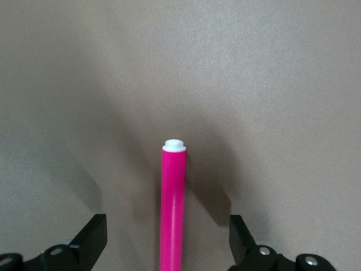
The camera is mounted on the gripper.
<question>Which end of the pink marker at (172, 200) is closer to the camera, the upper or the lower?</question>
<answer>the upper end</answer>
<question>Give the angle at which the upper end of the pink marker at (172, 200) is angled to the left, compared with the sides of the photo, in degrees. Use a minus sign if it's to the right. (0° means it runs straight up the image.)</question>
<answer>-2</answer>
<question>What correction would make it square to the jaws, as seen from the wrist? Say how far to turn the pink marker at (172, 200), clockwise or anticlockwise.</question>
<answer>turn it 4° anticlockwise</answer>
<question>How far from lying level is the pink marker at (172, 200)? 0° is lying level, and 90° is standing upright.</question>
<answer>2°</answer>
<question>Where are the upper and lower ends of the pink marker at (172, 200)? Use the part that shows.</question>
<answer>(174, 139) and (169, 270)</answer>
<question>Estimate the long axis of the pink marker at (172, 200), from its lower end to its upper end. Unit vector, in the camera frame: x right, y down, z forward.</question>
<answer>(0.04, -0.98, -0.19)</answer>
